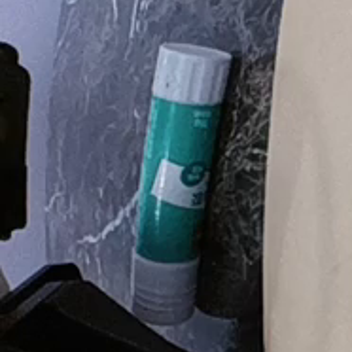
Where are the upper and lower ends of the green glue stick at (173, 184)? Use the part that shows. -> (195, 46) and (162, 324)
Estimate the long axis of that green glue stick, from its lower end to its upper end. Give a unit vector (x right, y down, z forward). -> x=0.11, y=-0.95, z=-0.30
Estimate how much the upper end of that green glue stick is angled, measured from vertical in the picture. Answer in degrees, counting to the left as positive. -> -7
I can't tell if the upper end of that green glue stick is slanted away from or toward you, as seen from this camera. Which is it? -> Toward.
